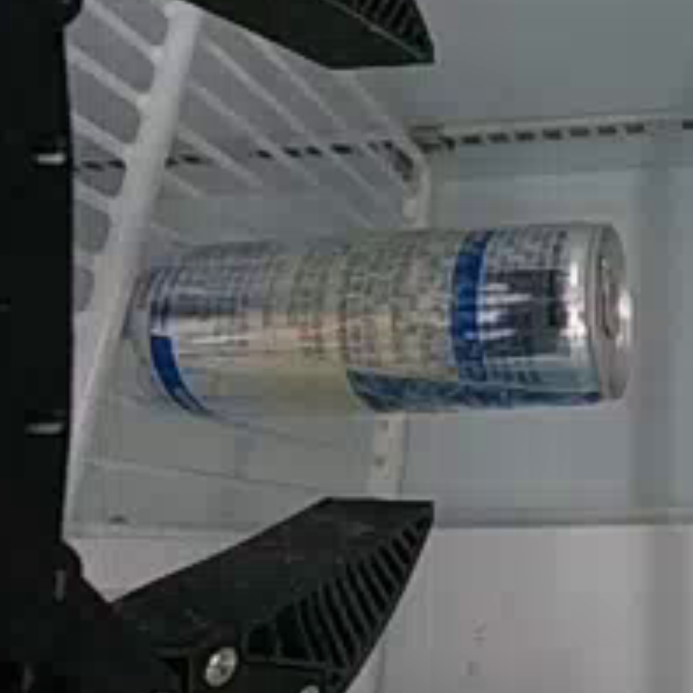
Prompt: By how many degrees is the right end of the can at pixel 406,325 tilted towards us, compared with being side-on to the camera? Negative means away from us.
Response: 27

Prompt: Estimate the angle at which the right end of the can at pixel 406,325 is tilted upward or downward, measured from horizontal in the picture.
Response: 2 degrees upward.

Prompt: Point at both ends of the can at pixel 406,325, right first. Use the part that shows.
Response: 632,316 and 127,336

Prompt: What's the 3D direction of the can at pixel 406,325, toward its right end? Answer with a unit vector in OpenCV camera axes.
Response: (0.88, -0.02, -0.48)

